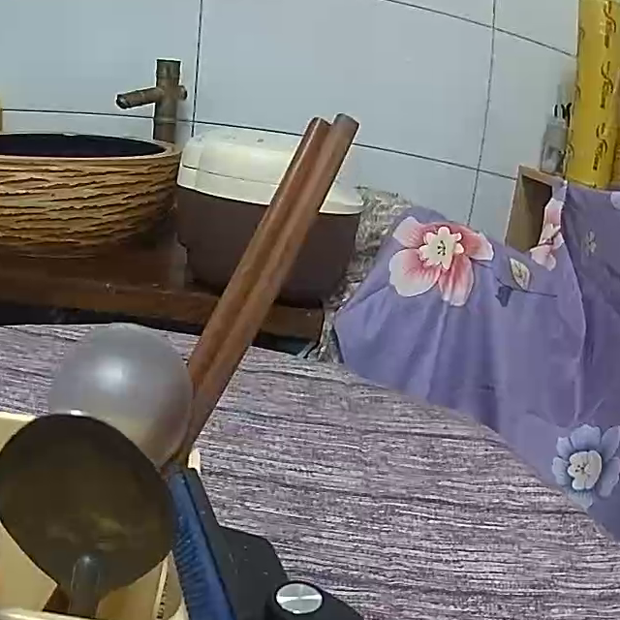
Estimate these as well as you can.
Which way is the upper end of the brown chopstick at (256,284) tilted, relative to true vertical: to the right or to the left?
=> right
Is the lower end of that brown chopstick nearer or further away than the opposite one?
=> nearer
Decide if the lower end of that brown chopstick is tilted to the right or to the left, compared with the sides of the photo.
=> left
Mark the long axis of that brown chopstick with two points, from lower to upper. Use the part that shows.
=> (167,454) and (337,111)
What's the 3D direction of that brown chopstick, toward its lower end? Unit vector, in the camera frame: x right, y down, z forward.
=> (-0.44, 0.88, -0.15)
